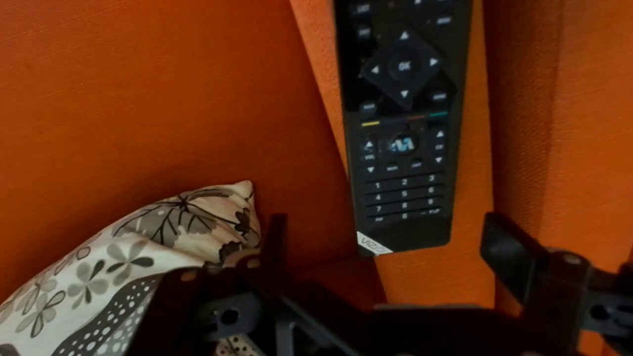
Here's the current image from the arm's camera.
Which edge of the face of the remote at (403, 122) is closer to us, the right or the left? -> the left edge
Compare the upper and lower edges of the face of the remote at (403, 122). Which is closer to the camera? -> the upper edge
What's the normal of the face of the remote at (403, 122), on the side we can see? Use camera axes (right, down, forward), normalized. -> [0.08, 0.51, -0.86]
